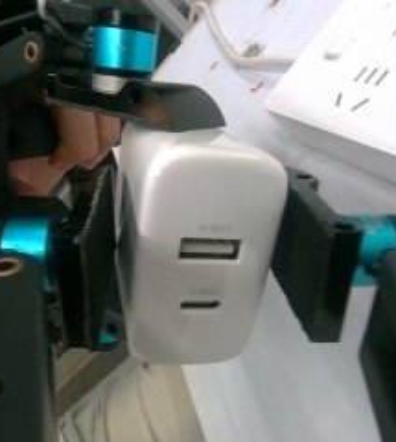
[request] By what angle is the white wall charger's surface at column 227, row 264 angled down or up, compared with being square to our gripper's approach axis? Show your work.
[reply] Normal (right, down, forward): x=0.23, y=0.39, z=-0.89
Fingers: x=-0.10, y=-0.31, z=0.95
Result: 5 degrees down
